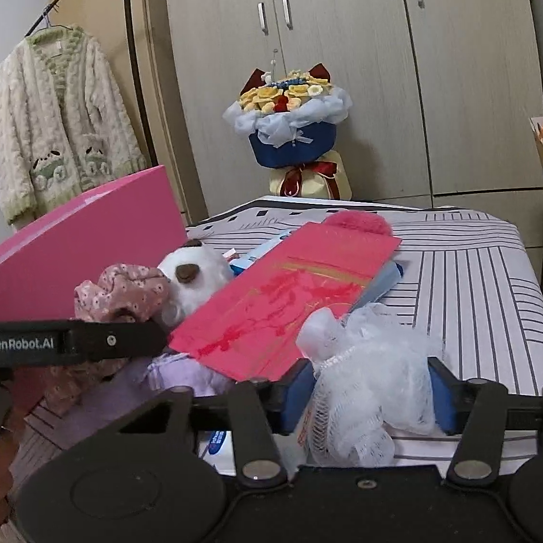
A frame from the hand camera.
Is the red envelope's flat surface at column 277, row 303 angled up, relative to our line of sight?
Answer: yes
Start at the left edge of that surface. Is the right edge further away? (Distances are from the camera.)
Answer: no
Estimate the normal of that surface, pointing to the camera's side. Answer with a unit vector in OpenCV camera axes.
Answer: (-0.16, -0.84, -0.51)
